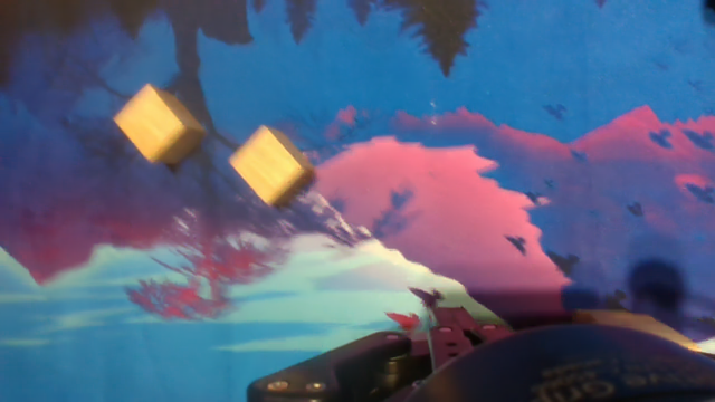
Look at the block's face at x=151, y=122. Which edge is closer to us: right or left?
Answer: Right
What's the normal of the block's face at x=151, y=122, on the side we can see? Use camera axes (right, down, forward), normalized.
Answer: [-0.15, 0.04, -0.99]
